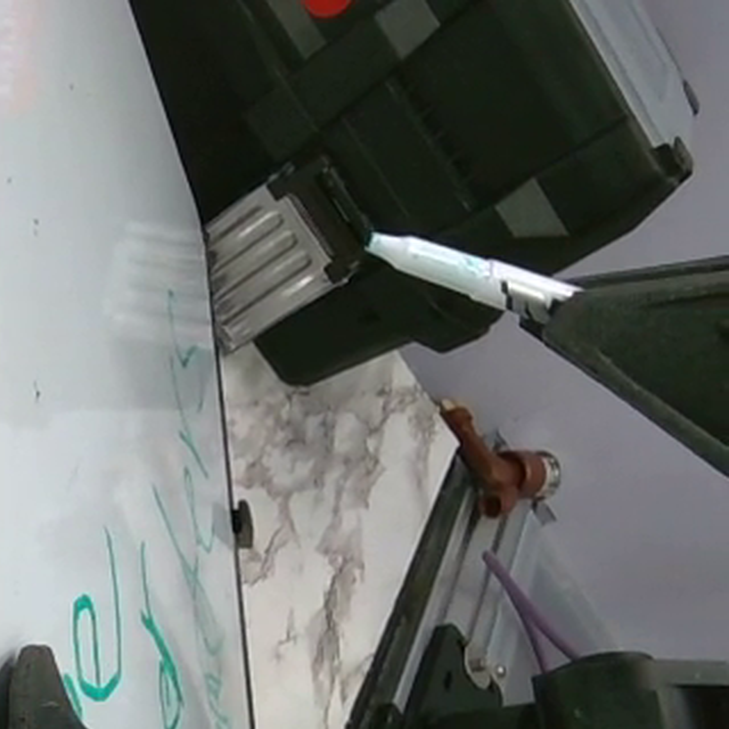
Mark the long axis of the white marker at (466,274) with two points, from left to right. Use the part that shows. (369,241) and (569,309)
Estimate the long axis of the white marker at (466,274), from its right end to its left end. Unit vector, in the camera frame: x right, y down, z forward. x=-0.91, y=-0.36, z=-0.22
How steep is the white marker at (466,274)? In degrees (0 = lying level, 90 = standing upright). 30°
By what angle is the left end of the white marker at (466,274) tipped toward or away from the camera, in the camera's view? toward by 16°
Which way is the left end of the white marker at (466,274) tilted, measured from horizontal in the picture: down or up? up
